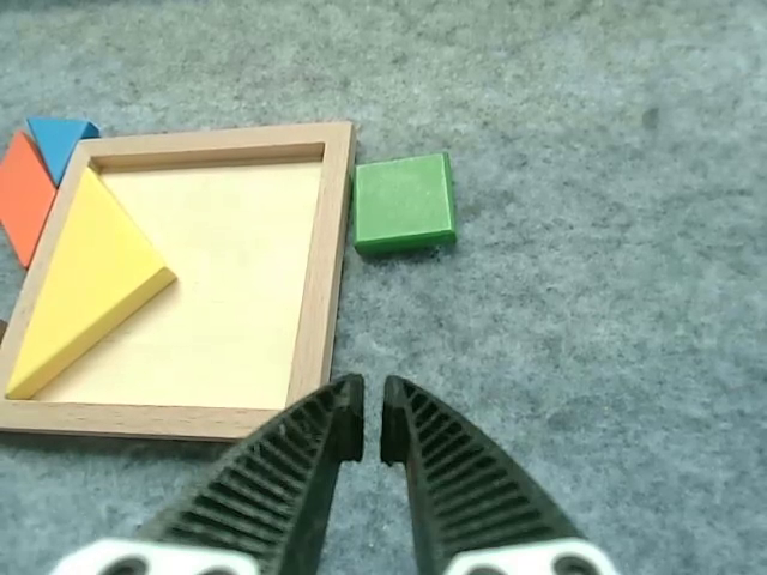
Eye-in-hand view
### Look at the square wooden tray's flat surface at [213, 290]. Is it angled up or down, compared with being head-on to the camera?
up

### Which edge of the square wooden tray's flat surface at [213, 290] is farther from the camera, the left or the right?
left

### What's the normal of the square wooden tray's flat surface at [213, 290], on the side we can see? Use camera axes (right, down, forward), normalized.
[-0.19, -0.41, -0.89]

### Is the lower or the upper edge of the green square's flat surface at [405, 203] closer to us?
lower

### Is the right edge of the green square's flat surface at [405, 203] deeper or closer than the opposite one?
closer

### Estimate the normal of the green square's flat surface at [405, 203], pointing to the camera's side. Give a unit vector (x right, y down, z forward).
[-0.21, -0.41, -0.89]

